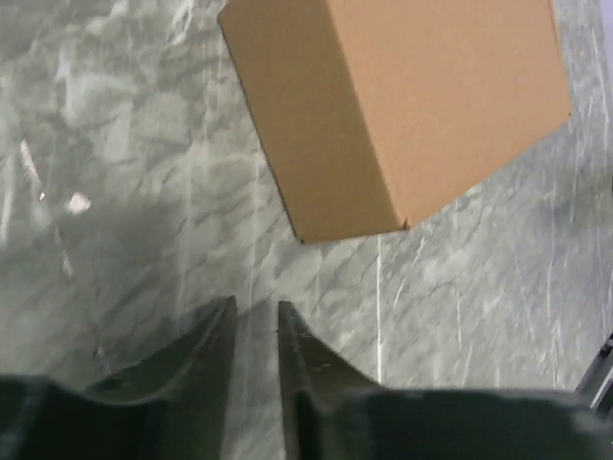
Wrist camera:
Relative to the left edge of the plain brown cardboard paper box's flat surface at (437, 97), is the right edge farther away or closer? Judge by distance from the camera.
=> Farther away
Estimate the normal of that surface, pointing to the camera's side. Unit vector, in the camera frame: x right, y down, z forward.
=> x=0.64, y=-0.09, z=-0.76
